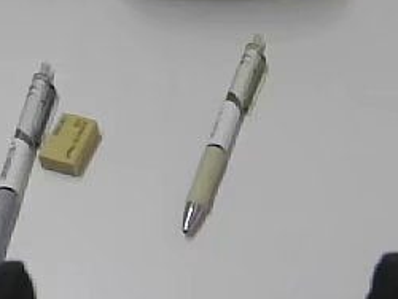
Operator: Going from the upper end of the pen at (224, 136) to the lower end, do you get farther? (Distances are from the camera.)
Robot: no
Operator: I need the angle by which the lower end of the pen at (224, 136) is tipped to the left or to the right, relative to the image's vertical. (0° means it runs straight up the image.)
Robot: 22 deg left
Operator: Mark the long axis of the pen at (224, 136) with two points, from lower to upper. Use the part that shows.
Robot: (185, 235) and (264, 37)
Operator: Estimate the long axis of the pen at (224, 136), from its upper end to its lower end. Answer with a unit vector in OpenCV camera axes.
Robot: (-0.31, 0.75, -0.58)
